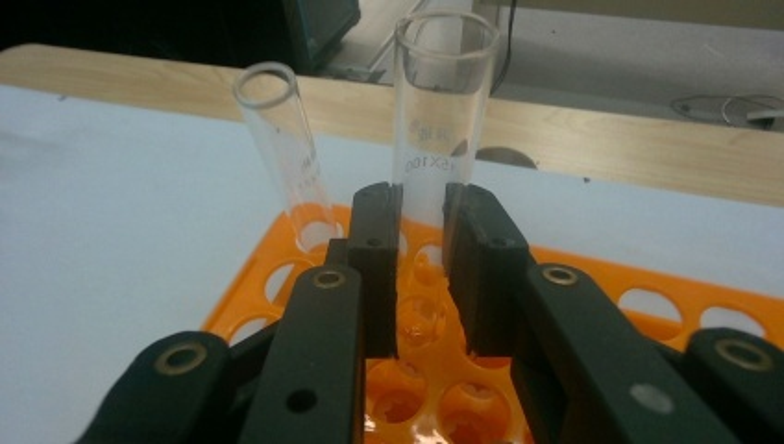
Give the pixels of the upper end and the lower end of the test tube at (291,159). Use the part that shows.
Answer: (253,65) and (325,245)
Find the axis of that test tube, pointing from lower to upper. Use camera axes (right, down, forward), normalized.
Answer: (-0.05, -0.54, -0.84)
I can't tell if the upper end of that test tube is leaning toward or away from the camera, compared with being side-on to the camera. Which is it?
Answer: Toward the camera
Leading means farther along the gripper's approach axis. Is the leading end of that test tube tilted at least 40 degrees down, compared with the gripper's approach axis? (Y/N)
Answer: Y
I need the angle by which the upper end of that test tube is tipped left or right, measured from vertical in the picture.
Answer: Left by 22 degrees
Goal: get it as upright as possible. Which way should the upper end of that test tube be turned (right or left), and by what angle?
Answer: Turn it right by 3 degrees
